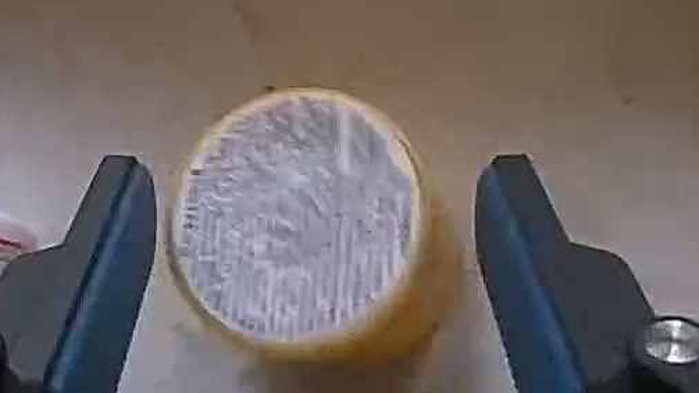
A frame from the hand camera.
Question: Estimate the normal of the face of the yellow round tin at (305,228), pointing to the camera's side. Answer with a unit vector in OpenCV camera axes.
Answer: x=-0.27, y=-0.23, z=-0.94

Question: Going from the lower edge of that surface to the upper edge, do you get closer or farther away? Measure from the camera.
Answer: farther away

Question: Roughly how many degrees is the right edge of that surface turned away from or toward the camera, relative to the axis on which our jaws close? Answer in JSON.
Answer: {"direction": "toward", "degrees": 18}

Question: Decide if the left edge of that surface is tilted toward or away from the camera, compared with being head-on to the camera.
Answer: away

